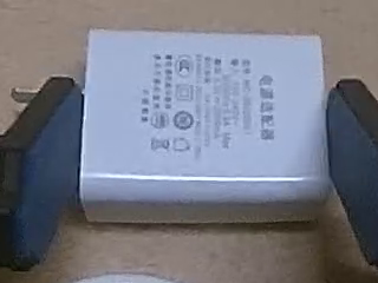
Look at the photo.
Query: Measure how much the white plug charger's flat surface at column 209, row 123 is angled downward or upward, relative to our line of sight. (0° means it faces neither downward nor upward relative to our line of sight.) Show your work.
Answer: Normal (right, down, forward): x=0.03, y=-0.34, z=-0.94
Result: up by 21 deg
